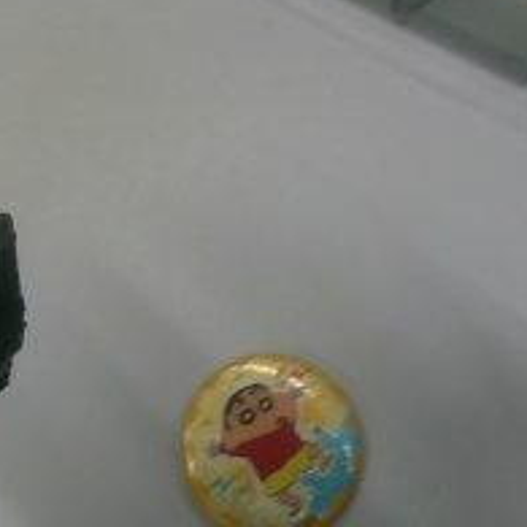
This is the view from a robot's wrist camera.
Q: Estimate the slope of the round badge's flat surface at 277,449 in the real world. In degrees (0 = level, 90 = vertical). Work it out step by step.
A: Normal (right, down, forward): (0.00, -0.48, -0.88)
Up: (0.00, -0.52, -0.85)
Result: 3 deg
